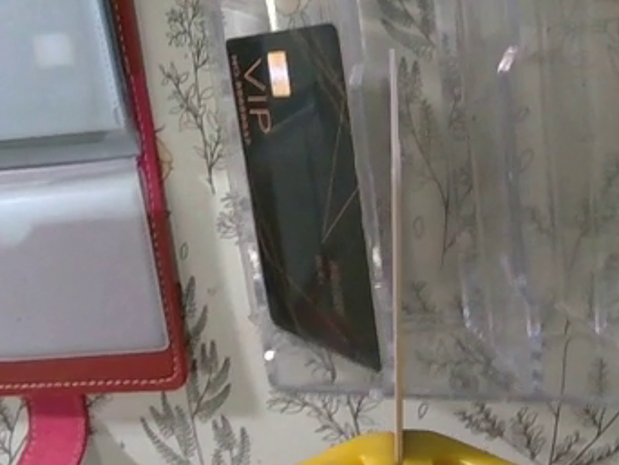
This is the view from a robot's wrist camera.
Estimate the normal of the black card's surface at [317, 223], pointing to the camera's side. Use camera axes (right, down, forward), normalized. x=-0.60, y=0.32, z=-0.73
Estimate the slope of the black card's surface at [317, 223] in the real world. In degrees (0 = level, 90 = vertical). 26°
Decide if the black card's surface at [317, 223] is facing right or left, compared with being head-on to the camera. Left
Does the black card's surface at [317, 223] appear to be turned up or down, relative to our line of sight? Down
